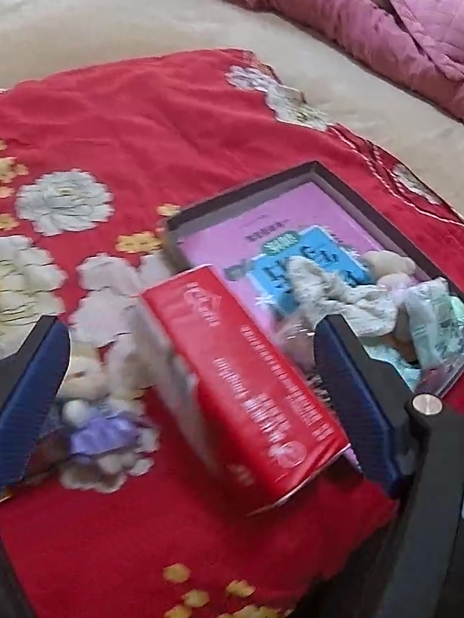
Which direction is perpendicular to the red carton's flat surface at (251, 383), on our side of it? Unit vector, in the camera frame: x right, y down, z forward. [0.20, -0.53, -0.82]
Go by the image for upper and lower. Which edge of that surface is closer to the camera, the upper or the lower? lower
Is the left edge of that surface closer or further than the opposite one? closer
